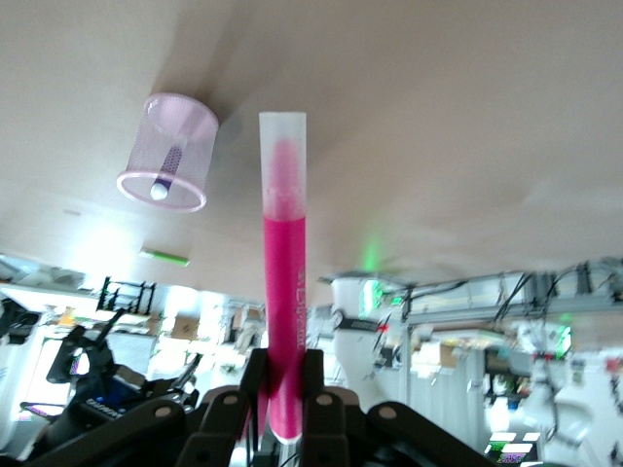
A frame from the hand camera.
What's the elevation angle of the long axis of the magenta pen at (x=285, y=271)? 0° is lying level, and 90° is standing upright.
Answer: 56 deg
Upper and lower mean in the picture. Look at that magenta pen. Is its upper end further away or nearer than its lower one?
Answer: nearer
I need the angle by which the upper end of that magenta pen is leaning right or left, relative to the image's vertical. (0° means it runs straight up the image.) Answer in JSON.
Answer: {"direction": "left", "degrees": 1}
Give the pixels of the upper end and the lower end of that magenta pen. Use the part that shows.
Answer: (x=283, y=112) and (x=287, y=443)
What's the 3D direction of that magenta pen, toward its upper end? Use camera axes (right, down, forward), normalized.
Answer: [0.01, -0.97, -0.23]
